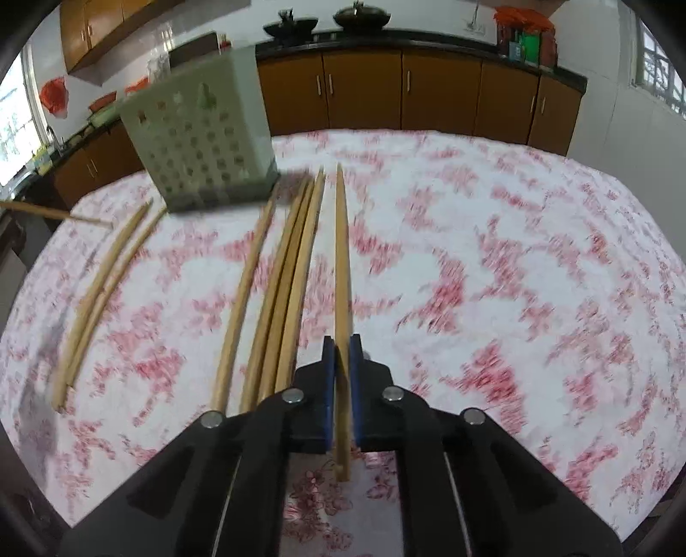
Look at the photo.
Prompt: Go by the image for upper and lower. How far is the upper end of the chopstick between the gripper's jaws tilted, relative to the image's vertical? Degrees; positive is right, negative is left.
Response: 0

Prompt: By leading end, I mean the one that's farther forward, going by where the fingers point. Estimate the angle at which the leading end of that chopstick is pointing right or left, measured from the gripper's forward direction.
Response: 0°

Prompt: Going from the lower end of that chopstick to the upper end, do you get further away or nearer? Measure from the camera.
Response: Further away

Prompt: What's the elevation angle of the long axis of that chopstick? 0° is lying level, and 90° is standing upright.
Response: 3°

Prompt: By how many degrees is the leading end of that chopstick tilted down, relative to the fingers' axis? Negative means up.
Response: -34

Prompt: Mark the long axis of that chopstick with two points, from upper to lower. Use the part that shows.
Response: 341,163 and 343,480

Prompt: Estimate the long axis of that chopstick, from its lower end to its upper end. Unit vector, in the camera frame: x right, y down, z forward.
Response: [-0.01, -0.75, 0.66]

